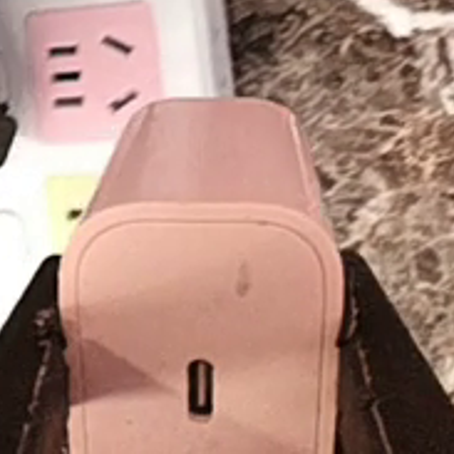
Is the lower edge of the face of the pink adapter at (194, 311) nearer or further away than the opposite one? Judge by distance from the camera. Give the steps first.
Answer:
Normal (right, down, forward): (-0.04, 0.37, -0.93)
Result: Further away.
